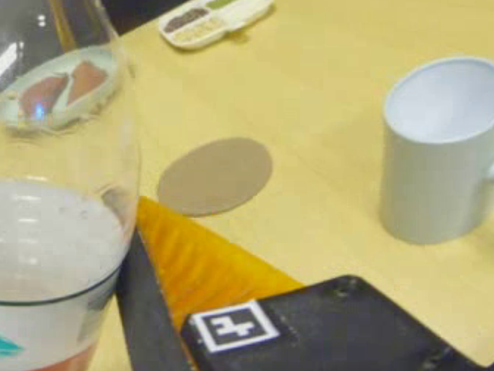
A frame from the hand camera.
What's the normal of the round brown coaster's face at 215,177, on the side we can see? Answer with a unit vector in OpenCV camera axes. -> (-0.15, -0.70, -0.69)
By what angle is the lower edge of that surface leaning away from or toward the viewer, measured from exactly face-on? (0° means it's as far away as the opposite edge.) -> toward by 47 degrees
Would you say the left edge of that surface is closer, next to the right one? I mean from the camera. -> no
